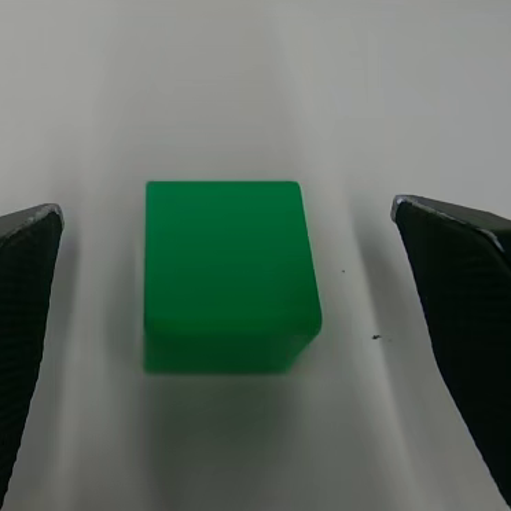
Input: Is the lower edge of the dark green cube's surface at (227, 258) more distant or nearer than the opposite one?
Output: nearer
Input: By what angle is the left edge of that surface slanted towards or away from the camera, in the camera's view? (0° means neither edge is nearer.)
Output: 9 degrees towards
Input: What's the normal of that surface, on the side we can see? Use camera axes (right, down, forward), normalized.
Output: (0.18, -0.46, -0.87)
